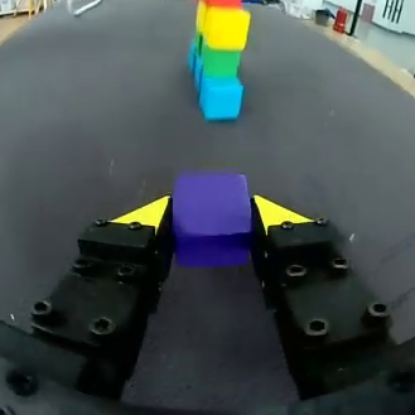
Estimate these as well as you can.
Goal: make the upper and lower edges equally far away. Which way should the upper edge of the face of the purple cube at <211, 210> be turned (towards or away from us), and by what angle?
Turn it towards us by 27°.
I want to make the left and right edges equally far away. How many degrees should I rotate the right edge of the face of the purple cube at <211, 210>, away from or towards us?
Turn it towards us by 4°.
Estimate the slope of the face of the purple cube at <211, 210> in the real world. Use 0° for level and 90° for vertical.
9°.
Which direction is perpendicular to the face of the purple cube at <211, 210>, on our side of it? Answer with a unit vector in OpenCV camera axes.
(0.06, -0.46, -0.89)
